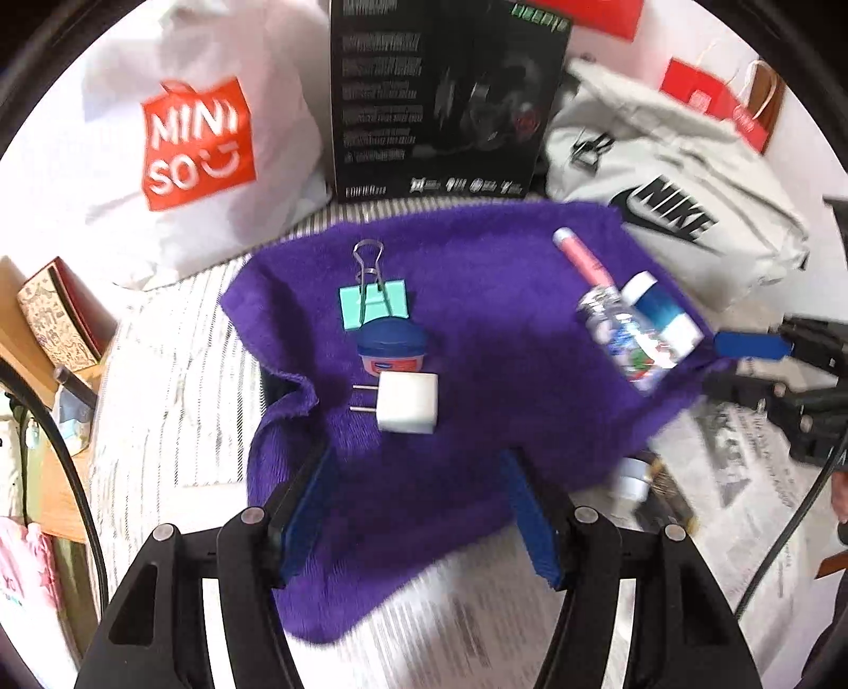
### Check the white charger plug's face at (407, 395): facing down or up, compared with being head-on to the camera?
up

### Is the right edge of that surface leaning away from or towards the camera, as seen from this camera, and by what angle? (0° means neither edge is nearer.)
away by 3 degrees

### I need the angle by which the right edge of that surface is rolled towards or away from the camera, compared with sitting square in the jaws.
away by 4 degrees

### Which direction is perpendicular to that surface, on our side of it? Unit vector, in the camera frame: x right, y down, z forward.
(0.09, -0.53, -0.84)

